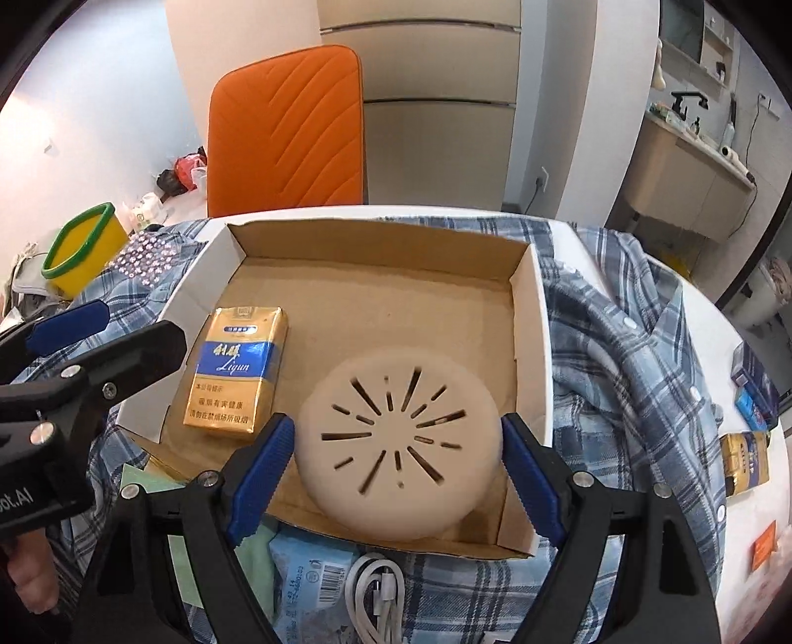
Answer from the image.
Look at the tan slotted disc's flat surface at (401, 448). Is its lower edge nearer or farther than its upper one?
nearer
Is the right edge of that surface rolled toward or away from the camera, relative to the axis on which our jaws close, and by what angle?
toward the camera by 7 degrees
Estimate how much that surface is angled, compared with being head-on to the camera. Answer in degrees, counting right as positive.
-6
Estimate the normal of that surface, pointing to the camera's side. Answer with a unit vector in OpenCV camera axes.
(-0.11, -0.63, -0.77)
